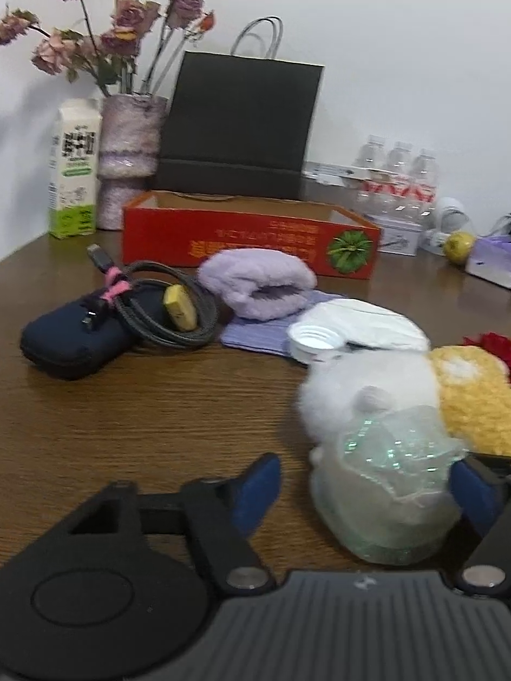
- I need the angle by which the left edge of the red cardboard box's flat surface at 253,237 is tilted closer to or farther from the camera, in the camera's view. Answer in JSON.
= {"direction": "closer", "degrees": 4}
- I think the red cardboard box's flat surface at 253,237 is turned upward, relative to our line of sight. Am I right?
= No
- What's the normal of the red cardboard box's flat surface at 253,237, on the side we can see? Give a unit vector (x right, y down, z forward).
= (0.09, 0.47, -0.88)
